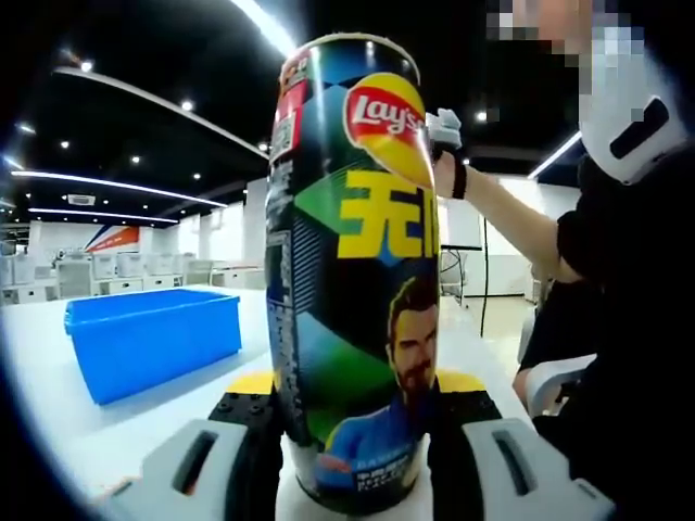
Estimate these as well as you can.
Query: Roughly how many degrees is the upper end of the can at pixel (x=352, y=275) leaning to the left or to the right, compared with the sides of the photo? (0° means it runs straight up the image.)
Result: 2° to the left
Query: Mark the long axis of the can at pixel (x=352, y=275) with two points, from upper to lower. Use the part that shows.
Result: (x=346, y=33) and (x=361, y=514)
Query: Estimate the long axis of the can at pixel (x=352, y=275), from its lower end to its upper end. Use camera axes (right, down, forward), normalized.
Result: [-0.03, -1.00, 0.01]
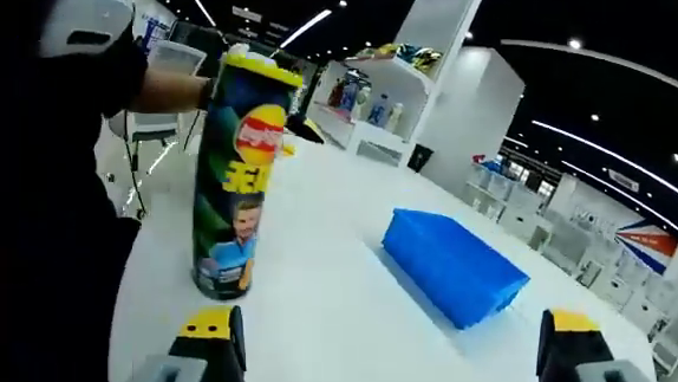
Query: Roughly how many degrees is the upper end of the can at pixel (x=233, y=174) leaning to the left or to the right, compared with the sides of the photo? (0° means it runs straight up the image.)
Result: 10° to the right
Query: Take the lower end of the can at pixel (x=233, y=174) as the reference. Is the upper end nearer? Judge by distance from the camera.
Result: yes
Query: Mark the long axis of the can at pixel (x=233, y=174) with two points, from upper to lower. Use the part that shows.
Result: (x=268, y=53) and (x=223, y=300)
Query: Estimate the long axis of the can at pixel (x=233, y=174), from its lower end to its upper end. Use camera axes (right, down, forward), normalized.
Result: [0.32, -0.89, -0.33]
